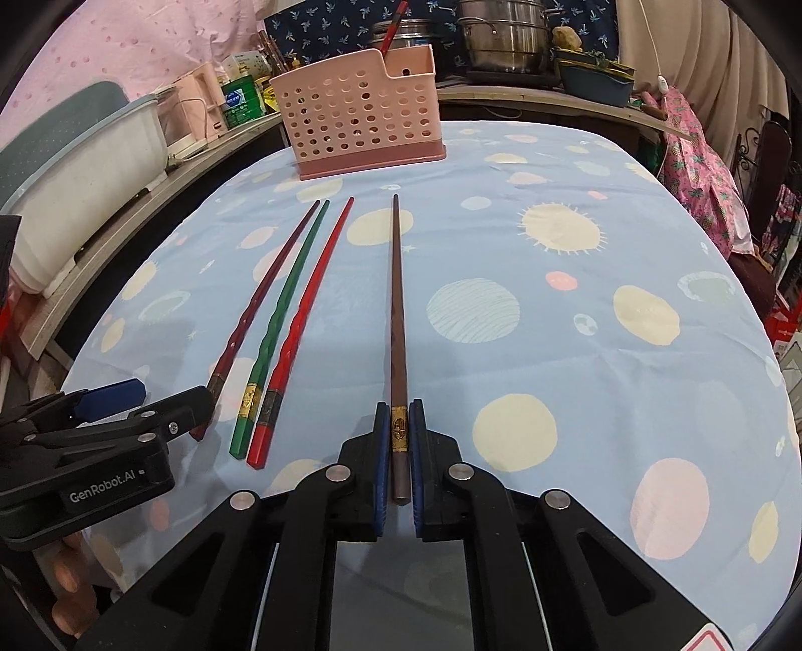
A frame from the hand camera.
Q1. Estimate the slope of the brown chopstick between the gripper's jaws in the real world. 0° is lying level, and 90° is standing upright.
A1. 3 deg

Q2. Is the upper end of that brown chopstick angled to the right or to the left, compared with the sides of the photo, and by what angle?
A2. To the left by 1 deg

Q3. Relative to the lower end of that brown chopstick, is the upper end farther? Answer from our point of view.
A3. Yep

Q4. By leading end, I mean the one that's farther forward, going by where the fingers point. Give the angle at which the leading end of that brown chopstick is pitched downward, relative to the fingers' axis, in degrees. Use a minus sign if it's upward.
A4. -33

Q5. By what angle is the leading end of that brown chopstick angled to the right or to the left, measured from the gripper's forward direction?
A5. To the left by 2 deg

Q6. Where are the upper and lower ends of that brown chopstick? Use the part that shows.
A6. (395, 194) and (401, 505)

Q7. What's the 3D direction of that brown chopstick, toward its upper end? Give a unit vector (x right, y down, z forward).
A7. (-0.02, -0.72, 0.69)

